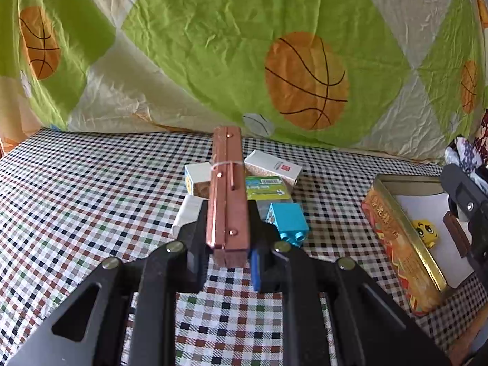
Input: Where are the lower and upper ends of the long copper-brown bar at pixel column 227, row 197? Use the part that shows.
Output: column 229, row 268 and column 225, row 126
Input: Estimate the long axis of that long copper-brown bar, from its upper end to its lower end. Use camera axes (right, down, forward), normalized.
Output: x=0.07, y=0.82, z=-0.56
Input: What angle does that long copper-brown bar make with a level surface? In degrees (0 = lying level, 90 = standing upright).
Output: 17 degrees
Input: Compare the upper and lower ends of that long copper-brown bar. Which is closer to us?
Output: The lower end
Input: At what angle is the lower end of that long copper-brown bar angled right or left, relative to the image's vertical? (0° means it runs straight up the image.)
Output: Right by 2 degrees
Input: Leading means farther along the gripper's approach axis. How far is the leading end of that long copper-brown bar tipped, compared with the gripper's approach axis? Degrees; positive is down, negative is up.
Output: -32
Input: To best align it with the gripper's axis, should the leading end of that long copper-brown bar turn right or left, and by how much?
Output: Turn it right by 1 degree
